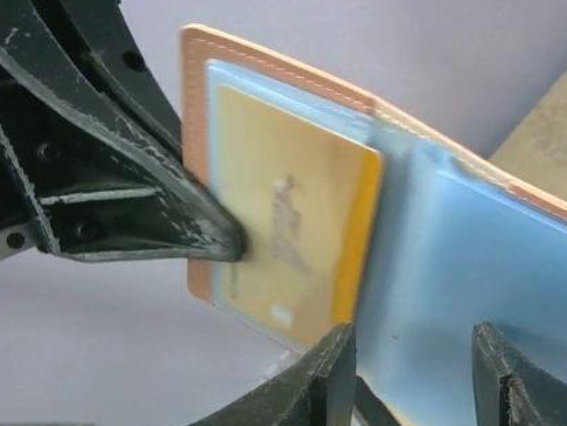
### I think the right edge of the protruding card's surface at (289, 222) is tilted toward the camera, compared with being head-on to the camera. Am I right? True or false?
true

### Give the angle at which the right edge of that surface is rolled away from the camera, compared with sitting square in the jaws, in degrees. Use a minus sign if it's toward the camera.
-27

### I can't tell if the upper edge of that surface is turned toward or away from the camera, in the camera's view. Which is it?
toward the camera

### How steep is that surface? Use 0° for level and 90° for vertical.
58°

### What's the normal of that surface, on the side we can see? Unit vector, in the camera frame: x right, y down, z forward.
(-0.62, 0.39, -0.68)

